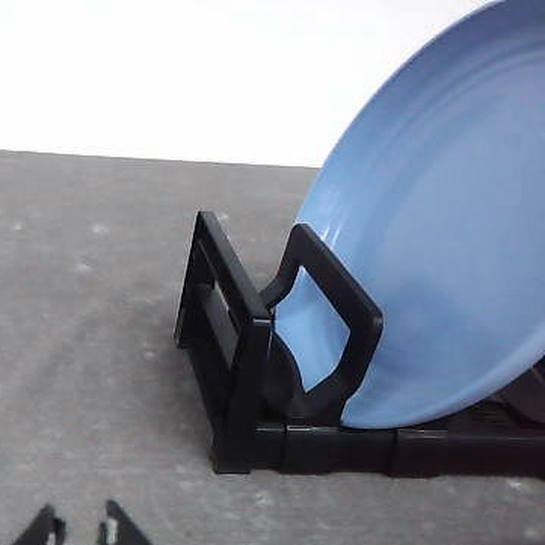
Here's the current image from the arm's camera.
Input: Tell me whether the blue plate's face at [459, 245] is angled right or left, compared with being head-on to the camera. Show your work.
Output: Normal (right, down, forward): x=-0.82, y=-0.36, z=-0.44
Result: Left.
